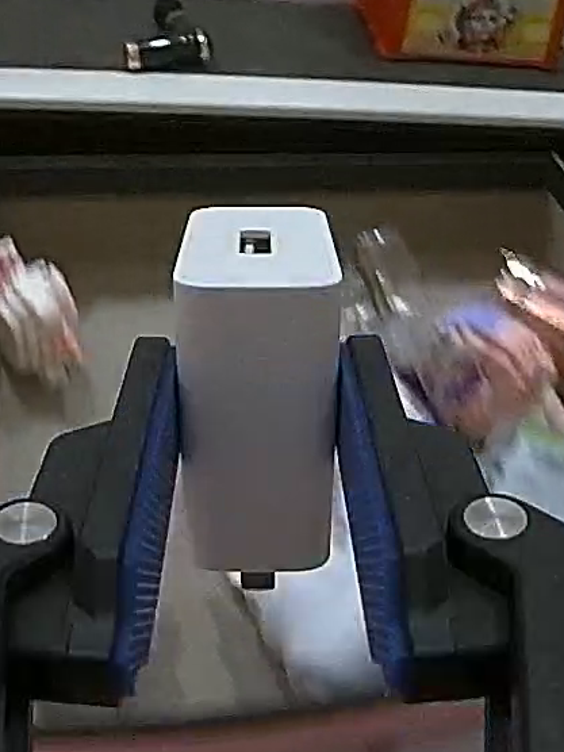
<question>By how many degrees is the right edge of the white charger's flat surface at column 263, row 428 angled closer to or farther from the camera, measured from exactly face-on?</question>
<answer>Farther from the camera by 2°.</answer>
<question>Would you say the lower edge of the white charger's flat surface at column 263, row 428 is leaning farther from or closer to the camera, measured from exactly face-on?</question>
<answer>Farther from the camera.</answer>
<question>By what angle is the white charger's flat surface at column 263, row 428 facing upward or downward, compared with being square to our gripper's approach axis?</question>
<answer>0°.</answer>
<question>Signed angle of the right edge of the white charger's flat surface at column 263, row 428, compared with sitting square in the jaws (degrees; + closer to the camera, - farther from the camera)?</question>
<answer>0</answer>
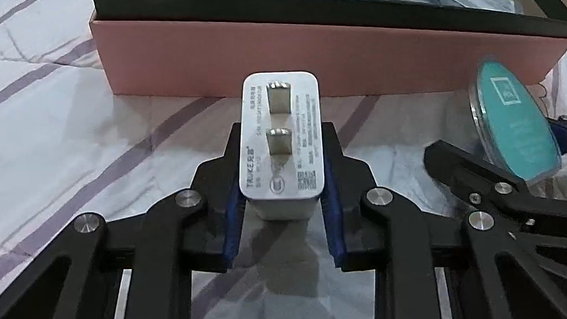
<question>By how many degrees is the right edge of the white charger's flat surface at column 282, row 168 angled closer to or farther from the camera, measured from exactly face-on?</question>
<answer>Closer to the camera by 3°.</answer>
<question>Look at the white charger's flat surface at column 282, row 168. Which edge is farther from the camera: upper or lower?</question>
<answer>The upper edge.</answer>
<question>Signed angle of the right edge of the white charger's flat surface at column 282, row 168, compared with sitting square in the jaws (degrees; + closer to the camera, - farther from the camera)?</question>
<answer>4</answer>
